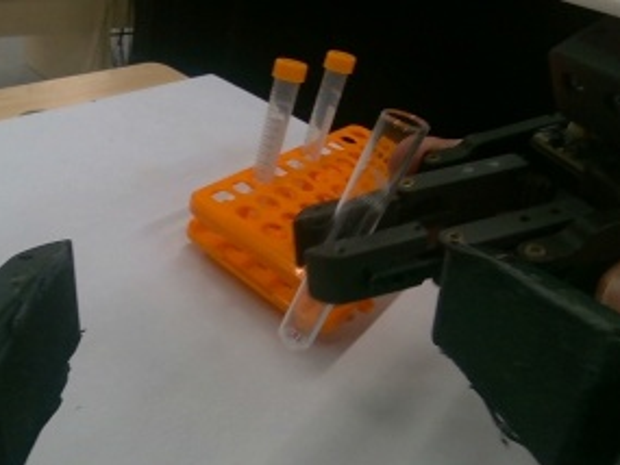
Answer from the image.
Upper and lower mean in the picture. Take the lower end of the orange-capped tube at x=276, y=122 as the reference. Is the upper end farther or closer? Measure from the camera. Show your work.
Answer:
Ends: upper x=293, y=59; lower x=261, y=181
Axis, lower to upper (right, down, forward): x=0.28, y=-0.87, z=-0.40
Result: closer
